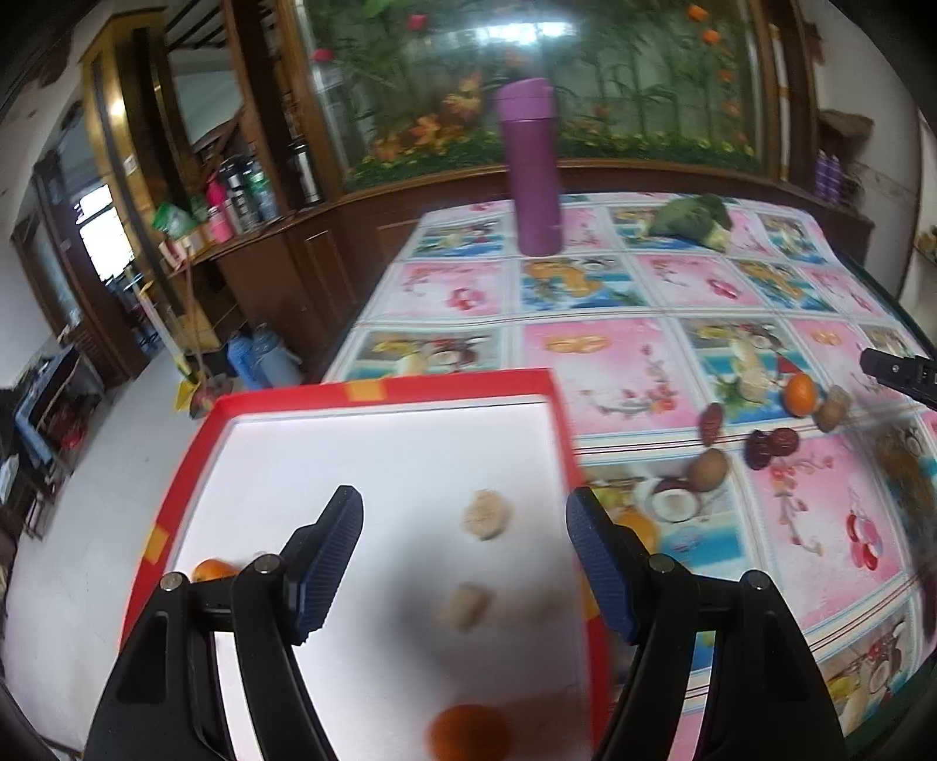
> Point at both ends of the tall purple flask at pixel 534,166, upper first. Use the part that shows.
521,78 and 543,257
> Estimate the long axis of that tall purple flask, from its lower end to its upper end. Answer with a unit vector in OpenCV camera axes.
x=-0.17, y=-0.72, z=-0.67
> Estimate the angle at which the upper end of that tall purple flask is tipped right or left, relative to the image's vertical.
7° left
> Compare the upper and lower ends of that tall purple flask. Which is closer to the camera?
Upper
